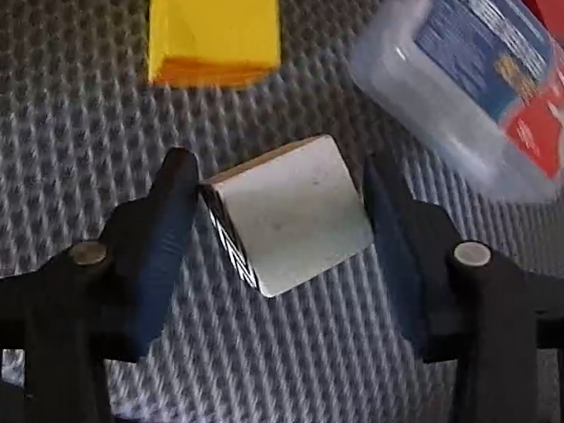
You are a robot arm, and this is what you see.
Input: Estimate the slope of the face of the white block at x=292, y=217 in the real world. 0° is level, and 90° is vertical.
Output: 17 degrees
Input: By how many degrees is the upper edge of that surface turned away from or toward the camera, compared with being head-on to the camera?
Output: 3 degrees toward
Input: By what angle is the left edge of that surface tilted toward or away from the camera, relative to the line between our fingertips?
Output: 6 degrees toward
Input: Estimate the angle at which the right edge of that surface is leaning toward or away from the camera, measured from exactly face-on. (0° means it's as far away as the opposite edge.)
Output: 9 degrees away
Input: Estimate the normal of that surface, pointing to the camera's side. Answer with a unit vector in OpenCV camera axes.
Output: [0.13, 0.03, -0.99]
